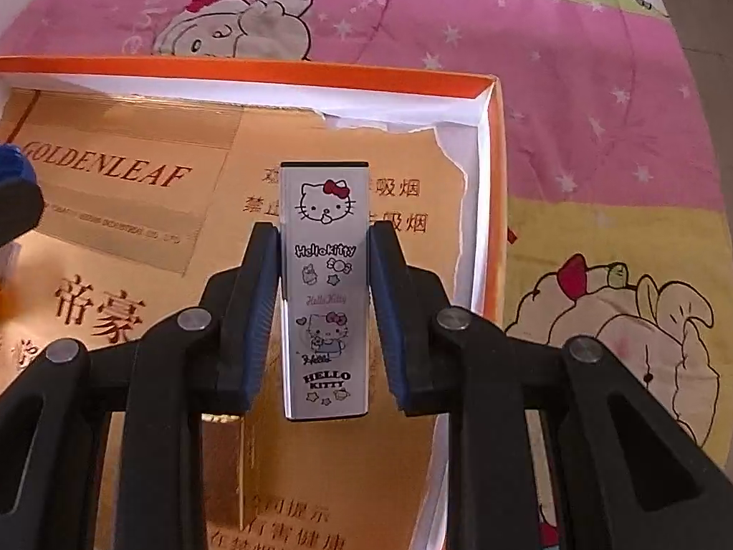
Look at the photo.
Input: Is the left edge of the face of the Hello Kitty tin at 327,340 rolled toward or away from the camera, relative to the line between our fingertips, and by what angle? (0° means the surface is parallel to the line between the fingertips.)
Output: Toward by 8°.
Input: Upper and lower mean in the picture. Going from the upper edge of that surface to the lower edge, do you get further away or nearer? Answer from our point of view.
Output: Further away.
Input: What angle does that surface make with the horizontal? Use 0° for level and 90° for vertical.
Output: 31°.
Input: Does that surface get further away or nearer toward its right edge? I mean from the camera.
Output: Further away.
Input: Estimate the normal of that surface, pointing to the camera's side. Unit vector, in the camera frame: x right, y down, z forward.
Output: x=0.23, y=0.23, z=-0.95
